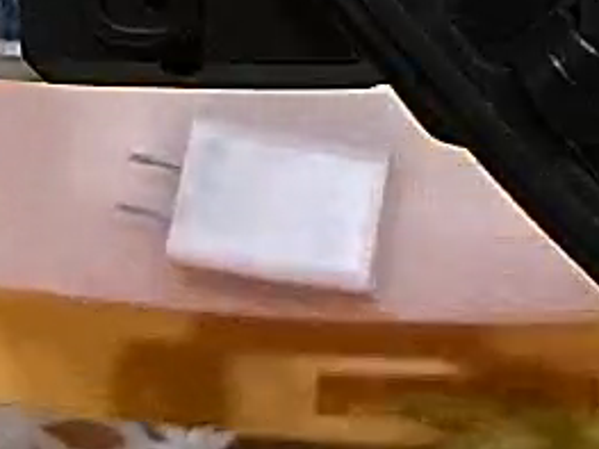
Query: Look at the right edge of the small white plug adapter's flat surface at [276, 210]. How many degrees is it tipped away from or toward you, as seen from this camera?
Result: 8 deg toward.
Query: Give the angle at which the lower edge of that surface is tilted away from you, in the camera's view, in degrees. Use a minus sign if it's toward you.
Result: -7
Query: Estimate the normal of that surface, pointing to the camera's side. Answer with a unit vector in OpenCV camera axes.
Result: (-0.12, -0.11, -0.99)
